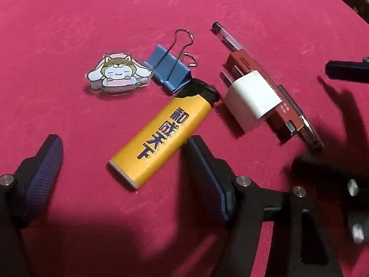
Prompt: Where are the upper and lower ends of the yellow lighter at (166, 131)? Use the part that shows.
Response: (207, 82) and (122, 177)

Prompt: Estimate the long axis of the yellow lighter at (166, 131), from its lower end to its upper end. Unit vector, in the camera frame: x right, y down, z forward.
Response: [0.58, -0.70, 0.41]

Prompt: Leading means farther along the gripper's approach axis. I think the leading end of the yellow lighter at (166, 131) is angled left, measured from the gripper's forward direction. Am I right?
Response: Nope.

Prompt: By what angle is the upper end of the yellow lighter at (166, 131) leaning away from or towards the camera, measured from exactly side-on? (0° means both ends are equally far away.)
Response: Away from the camera by 25°.

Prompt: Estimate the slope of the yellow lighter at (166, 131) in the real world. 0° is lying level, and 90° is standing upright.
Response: 0°.

